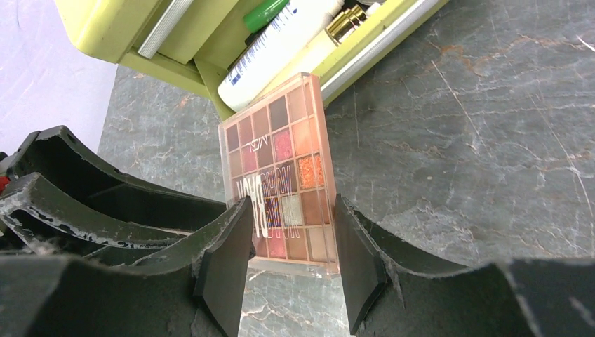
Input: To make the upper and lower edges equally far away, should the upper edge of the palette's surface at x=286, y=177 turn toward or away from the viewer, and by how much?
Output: 0°
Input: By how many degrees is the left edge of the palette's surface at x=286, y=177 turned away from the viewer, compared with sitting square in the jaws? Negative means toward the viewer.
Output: 45
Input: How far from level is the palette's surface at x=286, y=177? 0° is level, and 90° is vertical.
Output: 11°
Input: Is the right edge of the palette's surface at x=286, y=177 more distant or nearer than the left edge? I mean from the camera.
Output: nearer
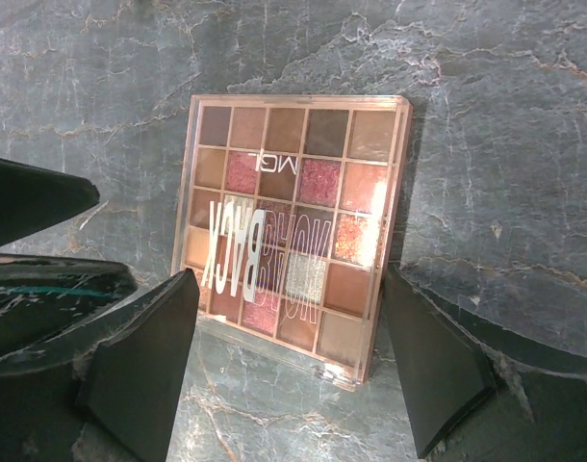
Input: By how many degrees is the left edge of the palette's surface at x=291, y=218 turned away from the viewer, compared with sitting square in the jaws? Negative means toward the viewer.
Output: 32
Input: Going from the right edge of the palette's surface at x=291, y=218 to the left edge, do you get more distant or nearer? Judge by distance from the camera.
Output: more distant
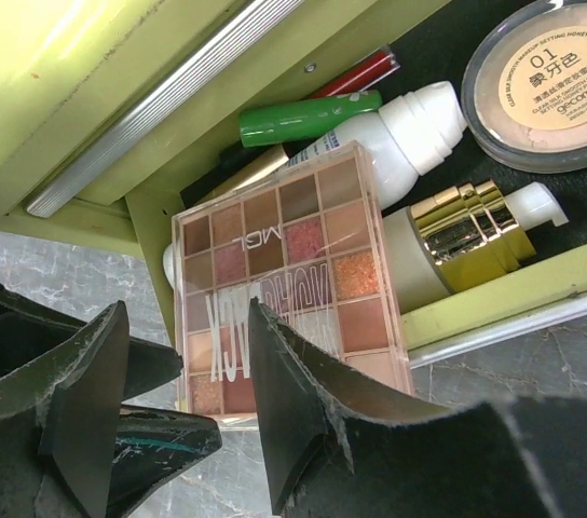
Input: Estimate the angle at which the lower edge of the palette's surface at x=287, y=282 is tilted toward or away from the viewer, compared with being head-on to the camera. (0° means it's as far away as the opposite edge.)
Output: toward by 11°
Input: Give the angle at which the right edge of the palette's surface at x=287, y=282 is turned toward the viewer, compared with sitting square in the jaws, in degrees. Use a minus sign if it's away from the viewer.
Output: 41
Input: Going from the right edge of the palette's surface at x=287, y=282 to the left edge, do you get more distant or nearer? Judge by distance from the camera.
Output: more distant
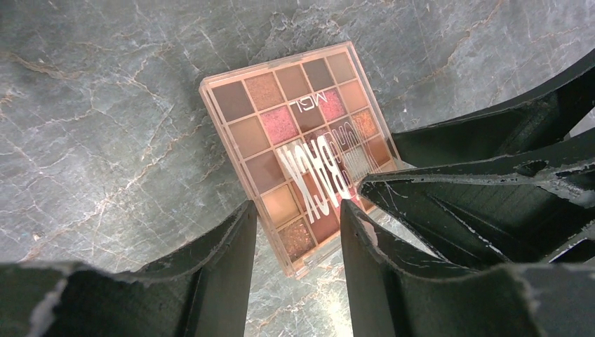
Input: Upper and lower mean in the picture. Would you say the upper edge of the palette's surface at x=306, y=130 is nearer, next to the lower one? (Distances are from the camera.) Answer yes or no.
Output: no
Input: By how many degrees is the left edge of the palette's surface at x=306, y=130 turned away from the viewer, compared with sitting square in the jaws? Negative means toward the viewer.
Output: -29
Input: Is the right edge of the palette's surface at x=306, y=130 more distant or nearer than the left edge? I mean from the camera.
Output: more distant
